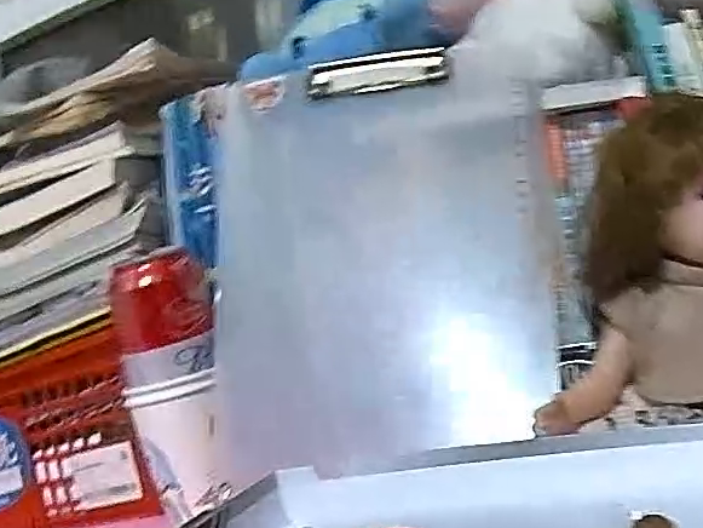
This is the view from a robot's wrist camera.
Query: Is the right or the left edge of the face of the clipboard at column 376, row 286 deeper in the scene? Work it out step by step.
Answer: Normal (right, down, forward): [-0.27, -0.35, -0.90]
Result: the left edge
